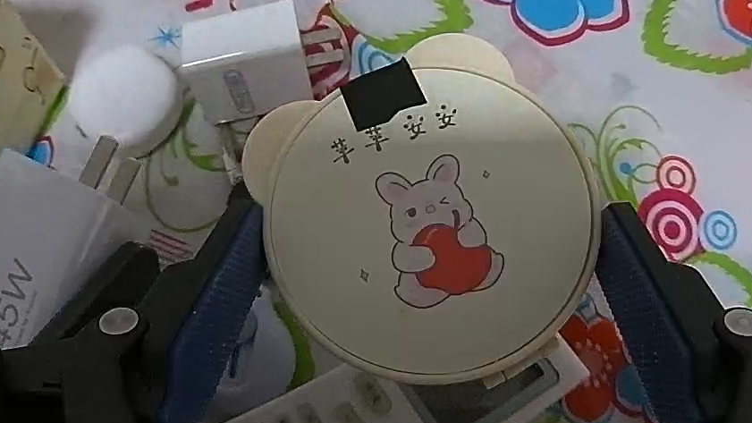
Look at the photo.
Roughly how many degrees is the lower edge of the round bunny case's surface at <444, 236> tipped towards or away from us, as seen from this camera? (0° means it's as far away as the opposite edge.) 12 deg towards us
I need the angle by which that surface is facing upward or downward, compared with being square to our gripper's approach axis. 45 deg upward
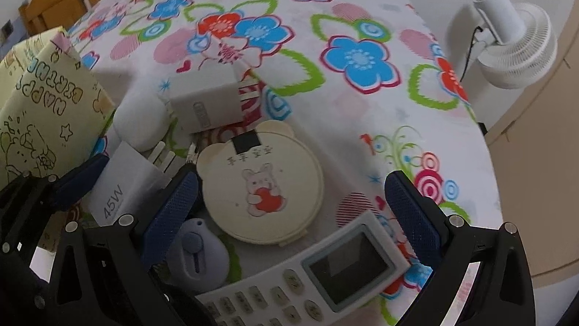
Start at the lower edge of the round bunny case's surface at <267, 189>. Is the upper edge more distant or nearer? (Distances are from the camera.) more distant
